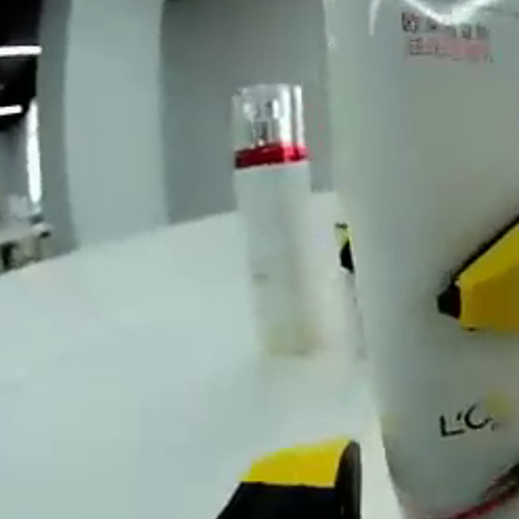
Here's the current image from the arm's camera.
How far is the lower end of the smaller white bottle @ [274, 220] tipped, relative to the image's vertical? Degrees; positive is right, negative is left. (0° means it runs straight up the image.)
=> 6
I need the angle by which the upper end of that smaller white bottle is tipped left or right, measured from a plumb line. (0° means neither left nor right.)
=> Right by 1°
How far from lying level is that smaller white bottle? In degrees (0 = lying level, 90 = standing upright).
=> 87°
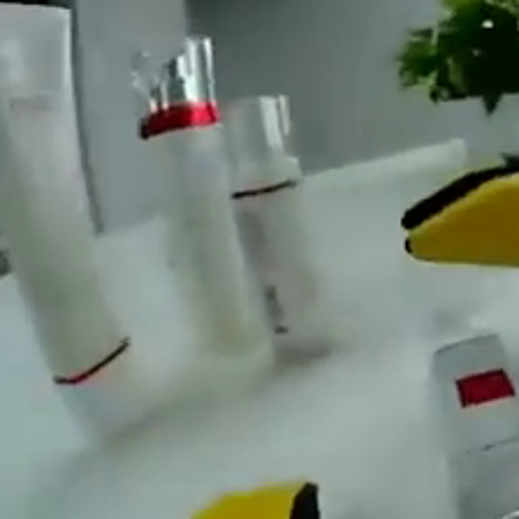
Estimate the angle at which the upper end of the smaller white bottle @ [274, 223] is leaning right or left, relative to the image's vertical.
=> Left by 13°
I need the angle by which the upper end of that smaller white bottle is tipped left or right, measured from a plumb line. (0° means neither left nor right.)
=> Left by 2°
